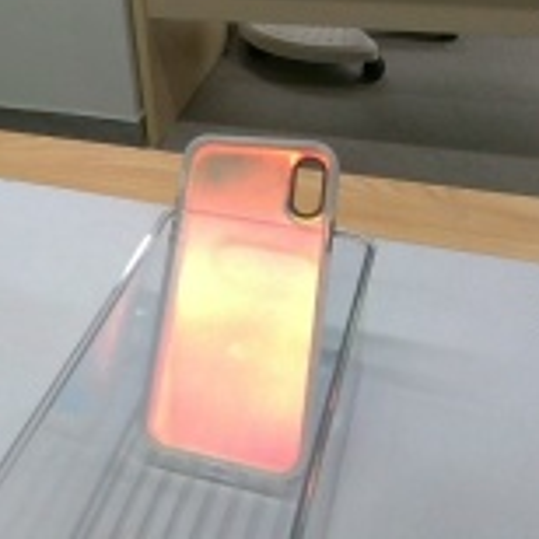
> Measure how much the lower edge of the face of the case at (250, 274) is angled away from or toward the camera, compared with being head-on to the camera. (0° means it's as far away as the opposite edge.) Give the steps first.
Normal (right, down, forward): x=-0.11, y=-0.19, z=-0.98
Result: toward by 11 degrees
